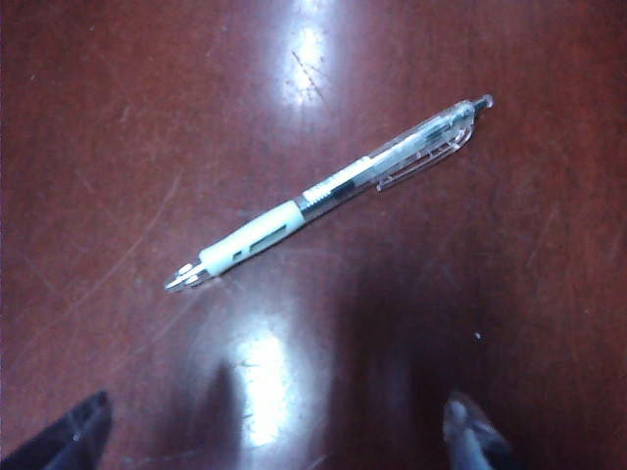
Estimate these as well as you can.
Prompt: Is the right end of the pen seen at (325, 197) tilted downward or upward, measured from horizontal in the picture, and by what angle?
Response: Up by 29 degrees

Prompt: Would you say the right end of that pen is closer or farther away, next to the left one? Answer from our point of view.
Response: Farther away

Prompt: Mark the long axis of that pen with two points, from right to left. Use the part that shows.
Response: (495, 104) and (163, 286)

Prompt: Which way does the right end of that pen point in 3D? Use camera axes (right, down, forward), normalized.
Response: (0.87, -0.48, 0.10)

